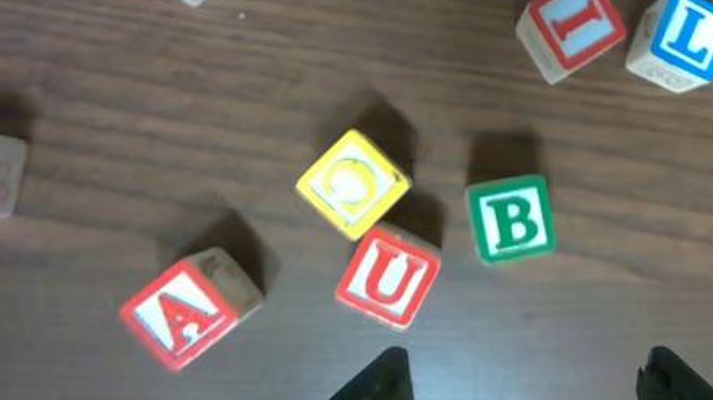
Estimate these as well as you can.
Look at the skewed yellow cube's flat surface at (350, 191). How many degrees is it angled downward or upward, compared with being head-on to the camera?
2° down
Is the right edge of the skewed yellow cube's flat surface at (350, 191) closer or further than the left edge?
closer
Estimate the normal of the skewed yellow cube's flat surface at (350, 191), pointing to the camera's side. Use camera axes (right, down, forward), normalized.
x=-0.18, y=0.05, z=-0.98
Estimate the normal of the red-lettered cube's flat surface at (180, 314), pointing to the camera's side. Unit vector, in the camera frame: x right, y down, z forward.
x=-0.15, y=0.09, z=-0.99
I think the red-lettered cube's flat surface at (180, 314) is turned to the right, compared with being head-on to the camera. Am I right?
no
